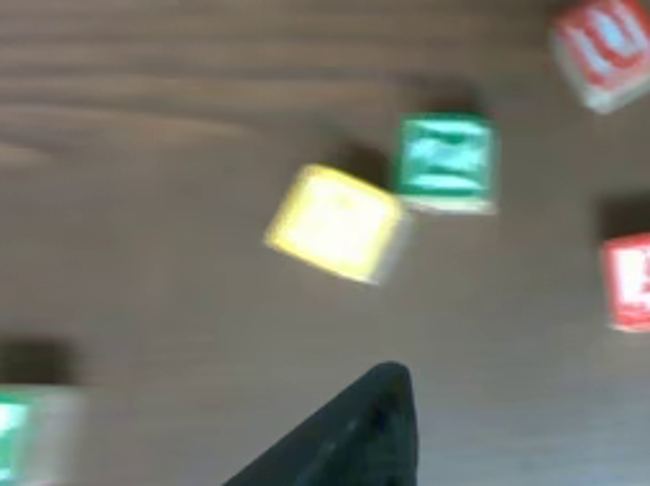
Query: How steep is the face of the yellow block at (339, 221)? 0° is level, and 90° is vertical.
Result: 2°
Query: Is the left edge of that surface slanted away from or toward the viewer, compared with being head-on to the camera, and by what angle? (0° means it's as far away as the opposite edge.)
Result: 12° away
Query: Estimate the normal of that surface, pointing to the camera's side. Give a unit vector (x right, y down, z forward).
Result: (-0.23, -0.08, -0.97)
